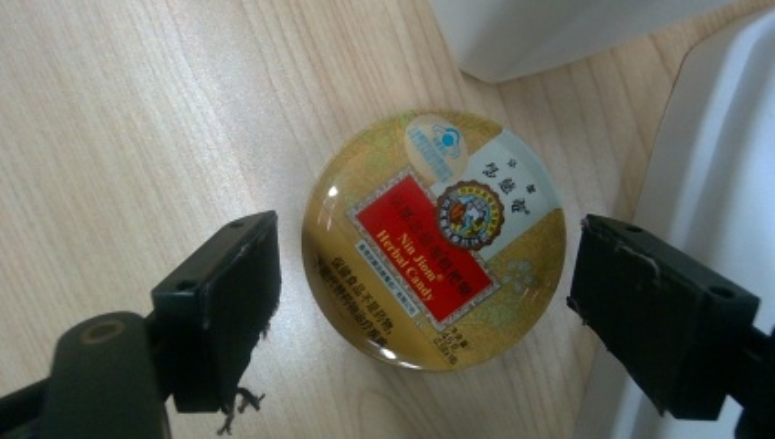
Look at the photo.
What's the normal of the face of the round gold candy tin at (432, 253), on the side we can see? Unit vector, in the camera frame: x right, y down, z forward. [0.02, 0.07, -1.00]
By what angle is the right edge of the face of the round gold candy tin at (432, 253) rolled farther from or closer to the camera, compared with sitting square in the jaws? farther by 1°
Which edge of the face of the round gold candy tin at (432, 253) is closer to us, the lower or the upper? upper
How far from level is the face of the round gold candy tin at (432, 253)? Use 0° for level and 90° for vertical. 0°
